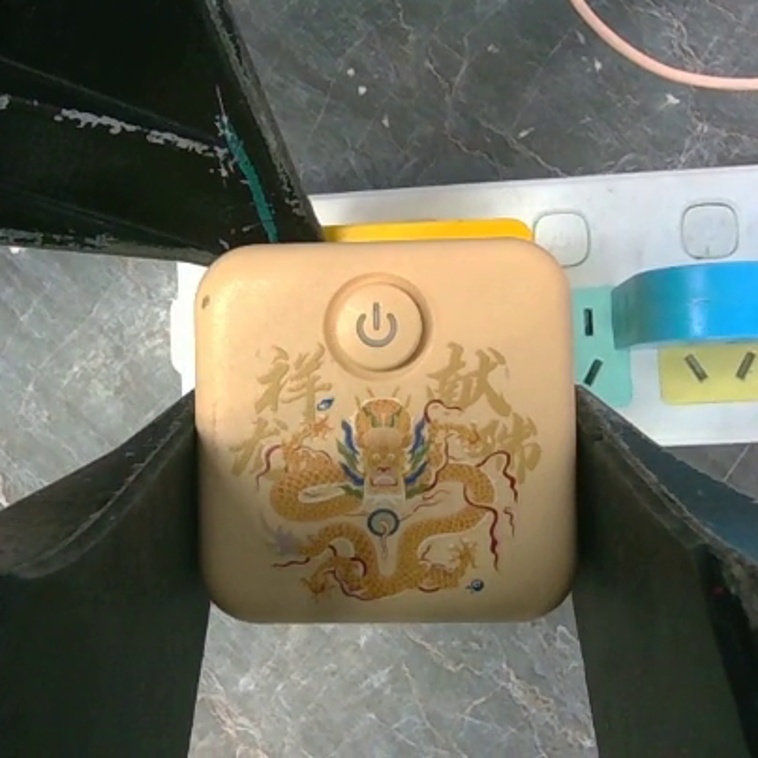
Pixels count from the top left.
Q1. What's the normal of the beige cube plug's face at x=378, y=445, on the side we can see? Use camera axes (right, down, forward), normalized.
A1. x=-0.07, y=0.00, z=-1.00

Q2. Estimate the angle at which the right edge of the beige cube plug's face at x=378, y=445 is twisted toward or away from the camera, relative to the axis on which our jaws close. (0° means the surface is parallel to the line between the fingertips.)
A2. 3 degrees toward

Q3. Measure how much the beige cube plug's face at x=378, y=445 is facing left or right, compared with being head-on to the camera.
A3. 4 degrees left

